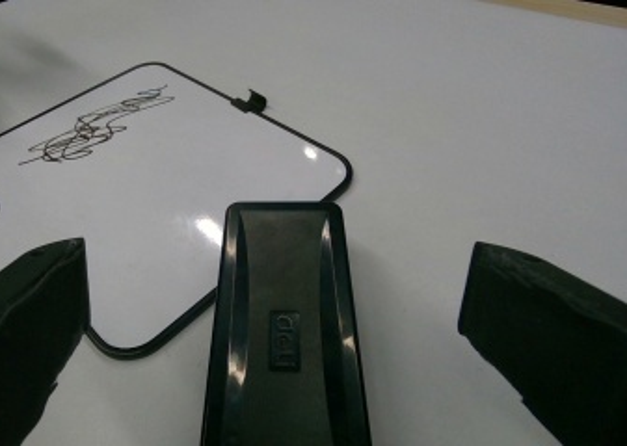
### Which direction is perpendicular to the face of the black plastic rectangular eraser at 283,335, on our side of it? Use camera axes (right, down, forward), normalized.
[0.06, -0.64, -0.77]

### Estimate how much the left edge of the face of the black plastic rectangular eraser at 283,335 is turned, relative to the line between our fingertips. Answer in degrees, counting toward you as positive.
-6

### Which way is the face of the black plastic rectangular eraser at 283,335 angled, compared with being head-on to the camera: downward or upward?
Upward

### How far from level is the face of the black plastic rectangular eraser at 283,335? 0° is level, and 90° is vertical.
2 deg

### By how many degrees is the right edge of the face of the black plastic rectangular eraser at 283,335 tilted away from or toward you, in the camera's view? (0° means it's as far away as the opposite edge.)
1 deg away from me

